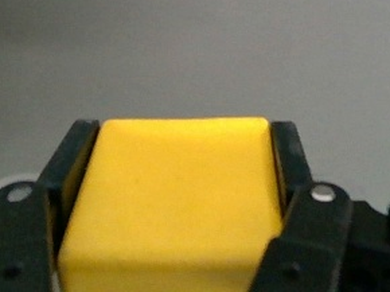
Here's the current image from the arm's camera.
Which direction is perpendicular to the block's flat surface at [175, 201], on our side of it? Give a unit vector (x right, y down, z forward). [-0.03, -0.76, -0.65]
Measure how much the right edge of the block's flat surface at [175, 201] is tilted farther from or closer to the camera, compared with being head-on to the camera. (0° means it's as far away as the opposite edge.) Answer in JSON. {"direction": "closer", "degrees": 4}
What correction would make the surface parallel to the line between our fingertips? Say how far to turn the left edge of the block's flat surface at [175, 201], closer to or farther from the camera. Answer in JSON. {"turn": "none", "degrees": 0}
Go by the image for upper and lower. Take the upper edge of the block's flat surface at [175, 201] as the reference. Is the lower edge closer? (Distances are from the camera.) Yes
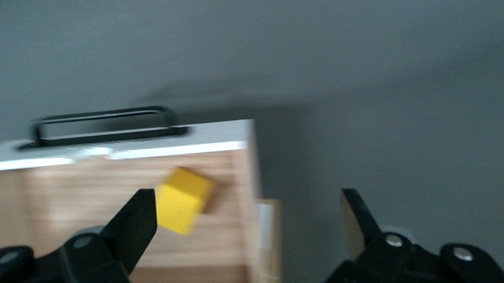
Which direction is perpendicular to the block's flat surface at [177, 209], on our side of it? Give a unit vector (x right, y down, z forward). [-0.06, 0.25, -0.97]
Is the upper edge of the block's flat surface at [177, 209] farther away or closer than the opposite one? Closer
